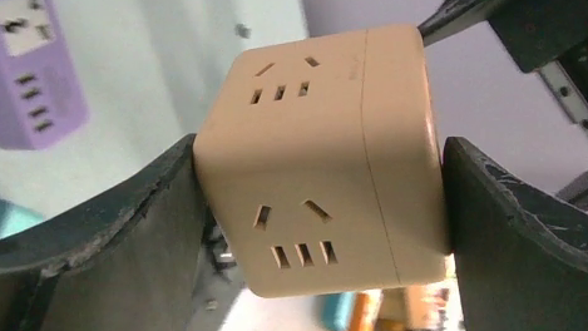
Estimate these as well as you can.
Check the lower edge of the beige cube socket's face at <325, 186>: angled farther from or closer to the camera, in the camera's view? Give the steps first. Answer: Normal (right, down, forward): (-0.11, 0.59, -0.80)
Result: Farther
